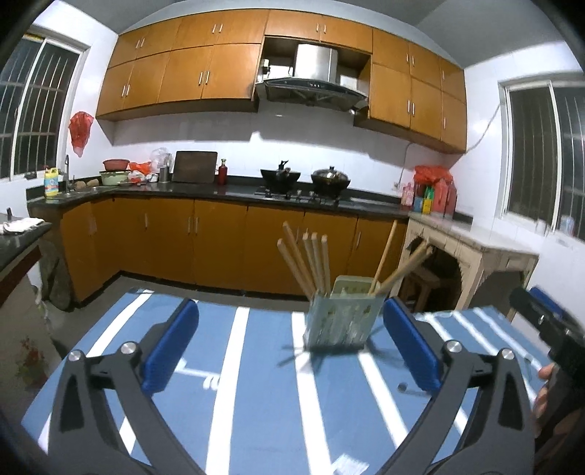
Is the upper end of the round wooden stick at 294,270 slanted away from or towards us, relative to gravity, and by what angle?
28 degrees towards
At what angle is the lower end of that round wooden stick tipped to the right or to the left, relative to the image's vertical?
29 degrees right
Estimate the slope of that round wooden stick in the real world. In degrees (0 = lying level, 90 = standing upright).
53 degrees
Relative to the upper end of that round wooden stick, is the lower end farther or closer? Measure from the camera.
farther
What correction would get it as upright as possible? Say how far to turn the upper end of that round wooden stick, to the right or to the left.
turn it 27 degrees right
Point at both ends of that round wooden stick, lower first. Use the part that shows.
311,300 and 277,239
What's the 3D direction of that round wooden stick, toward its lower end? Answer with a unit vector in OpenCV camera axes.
x=0.34, y=0.70, z=0.62
